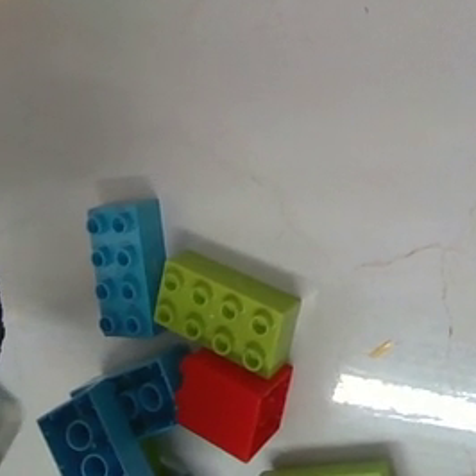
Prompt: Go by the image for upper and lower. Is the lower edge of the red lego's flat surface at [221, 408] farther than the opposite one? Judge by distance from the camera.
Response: Yep

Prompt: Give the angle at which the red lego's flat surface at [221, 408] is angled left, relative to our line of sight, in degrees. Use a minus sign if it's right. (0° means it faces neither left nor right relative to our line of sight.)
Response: 33

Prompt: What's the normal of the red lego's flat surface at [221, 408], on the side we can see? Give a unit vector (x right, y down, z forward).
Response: [-0.48, 0.21, -0.85]

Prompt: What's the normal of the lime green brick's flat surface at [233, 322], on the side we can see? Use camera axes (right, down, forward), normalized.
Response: [-0.49, 0.19, -0.85]

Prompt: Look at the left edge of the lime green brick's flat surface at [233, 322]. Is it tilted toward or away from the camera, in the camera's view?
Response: Away

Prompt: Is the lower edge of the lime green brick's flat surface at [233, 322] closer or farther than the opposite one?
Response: Farther

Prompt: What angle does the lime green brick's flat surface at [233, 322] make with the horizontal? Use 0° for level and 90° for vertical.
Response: 3°

